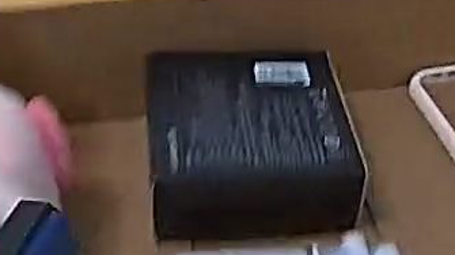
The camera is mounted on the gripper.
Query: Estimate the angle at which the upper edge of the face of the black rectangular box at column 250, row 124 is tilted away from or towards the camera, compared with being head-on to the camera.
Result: Away from the camera by 49 deg.
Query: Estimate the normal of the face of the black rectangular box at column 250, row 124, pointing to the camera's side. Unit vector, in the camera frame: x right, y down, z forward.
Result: (0.06, -0.75, -0.66)
